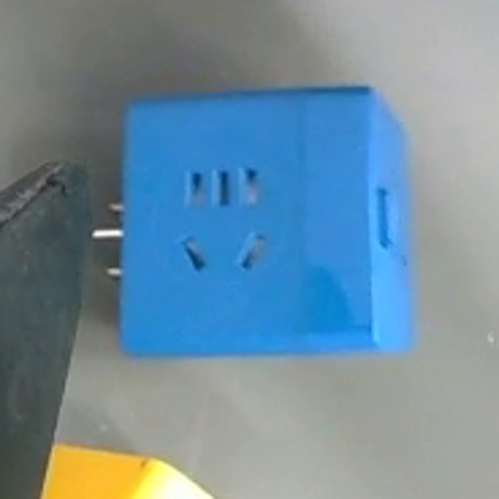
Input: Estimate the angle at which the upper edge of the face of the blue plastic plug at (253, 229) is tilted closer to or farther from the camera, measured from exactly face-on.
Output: 6 degrees farther.
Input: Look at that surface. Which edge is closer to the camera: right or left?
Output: Right.
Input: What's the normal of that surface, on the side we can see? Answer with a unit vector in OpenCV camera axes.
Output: (-0.28, -0.09, -0.95)
